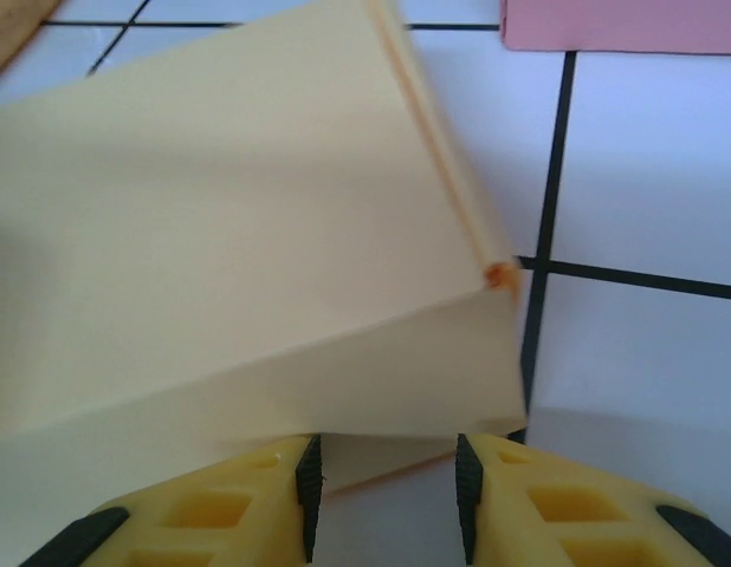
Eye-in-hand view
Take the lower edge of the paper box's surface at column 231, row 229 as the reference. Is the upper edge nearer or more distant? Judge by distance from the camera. More distant.
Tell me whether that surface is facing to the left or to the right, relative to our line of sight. To the left.
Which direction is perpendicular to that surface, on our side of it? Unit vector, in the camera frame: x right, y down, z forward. [-0.21, -0.47, -0.86]
